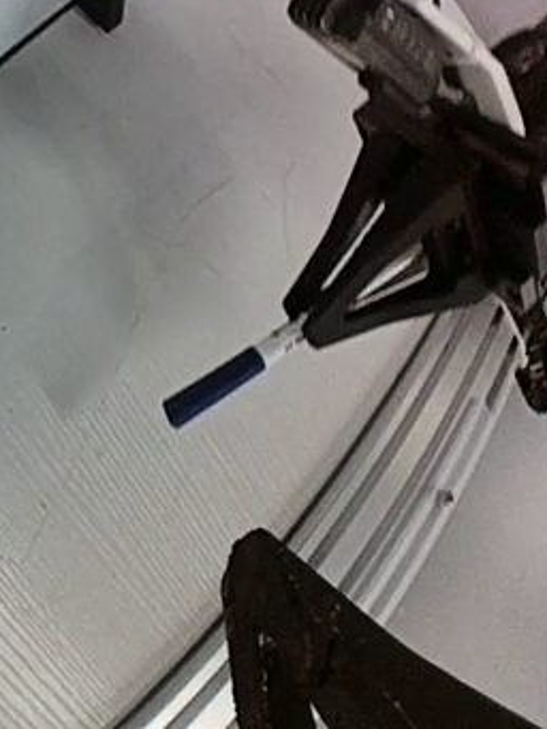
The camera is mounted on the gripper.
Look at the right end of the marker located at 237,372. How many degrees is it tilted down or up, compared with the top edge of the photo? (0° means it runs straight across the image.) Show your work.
Ends: right 306,325; left 167,418
Result: 34 degrees up

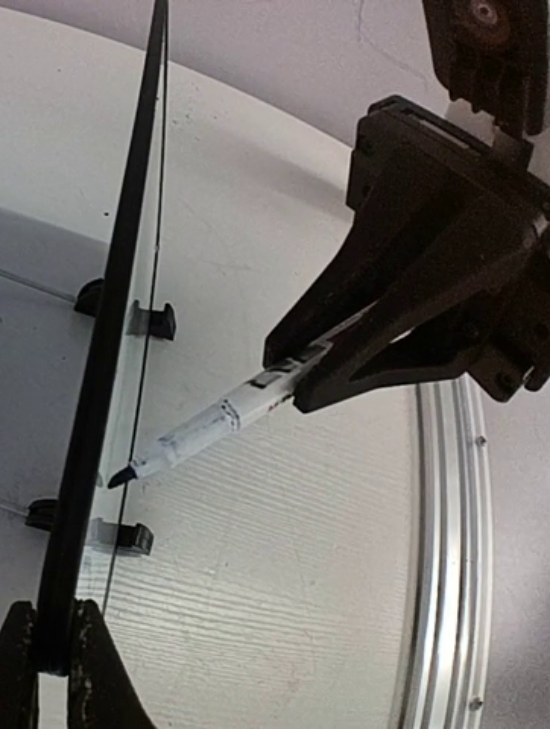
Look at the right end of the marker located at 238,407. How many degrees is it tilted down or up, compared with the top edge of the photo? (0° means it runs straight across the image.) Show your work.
Ends: right 362,319; left 110,489
Result: 34 degrees up

